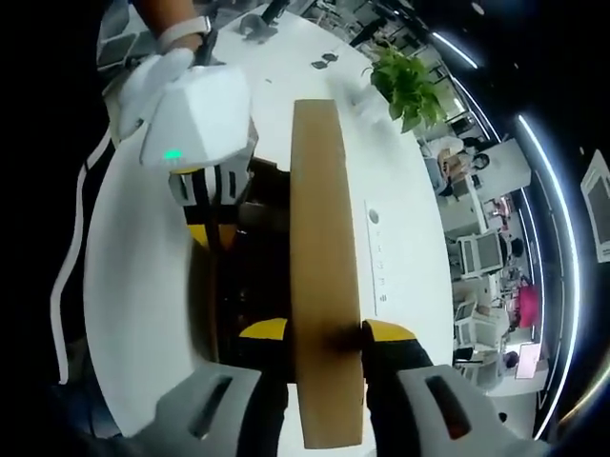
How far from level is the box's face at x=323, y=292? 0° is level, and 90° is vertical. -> 34 degrees.
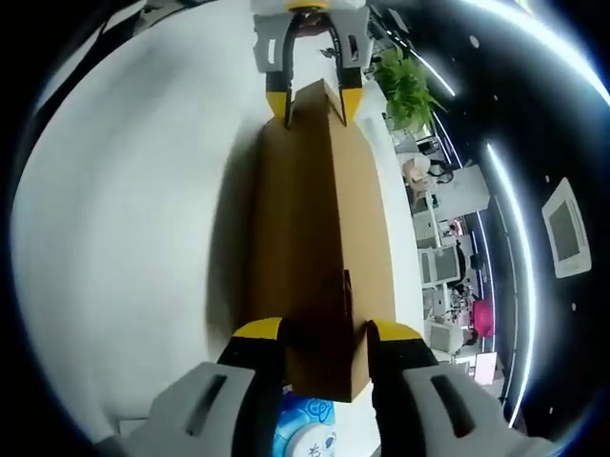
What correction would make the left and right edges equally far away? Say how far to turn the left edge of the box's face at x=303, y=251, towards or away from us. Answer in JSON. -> {"turn": "towards", "degrees": 40}
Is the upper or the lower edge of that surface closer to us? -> The lower edge.
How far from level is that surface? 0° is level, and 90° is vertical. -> 87 degrees.
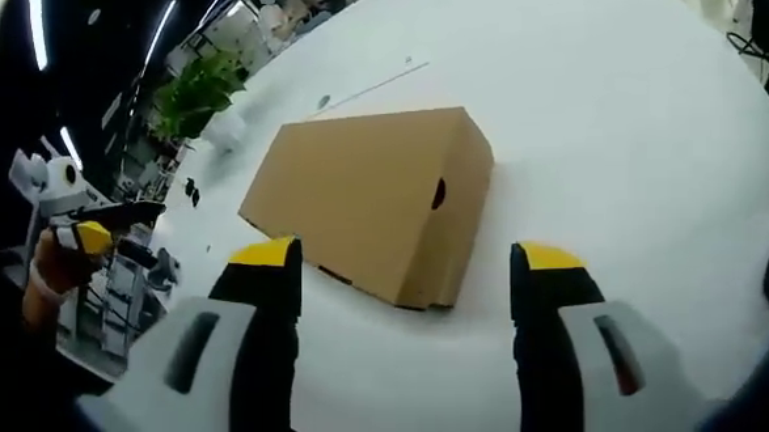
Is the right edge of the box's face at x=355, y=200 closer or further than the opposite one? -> Closer.
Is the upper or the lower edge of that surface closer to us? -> The lower edge.
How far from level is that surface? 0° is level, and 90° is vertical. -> 1 degree.
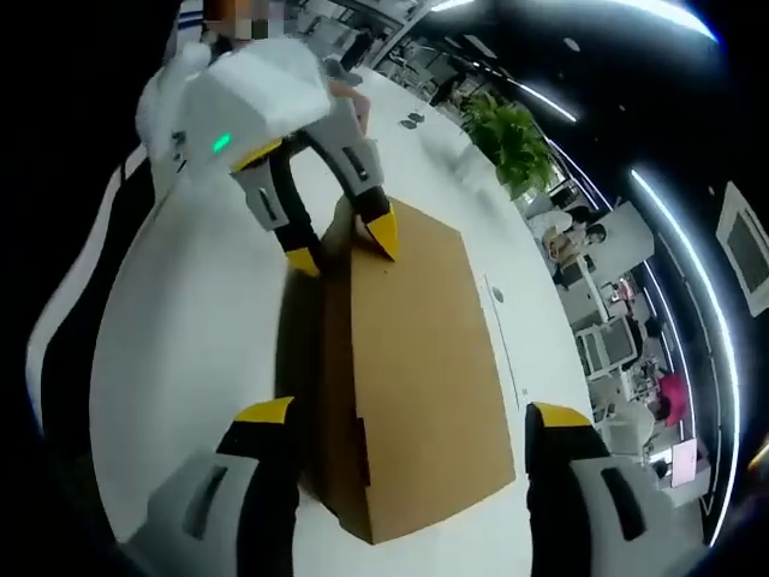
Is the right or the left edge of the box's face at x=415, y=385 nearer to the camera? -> The left edge.
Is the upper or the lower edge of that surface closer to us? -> The lower edge.
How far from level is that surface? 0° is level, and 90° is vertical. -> 3 degrees.
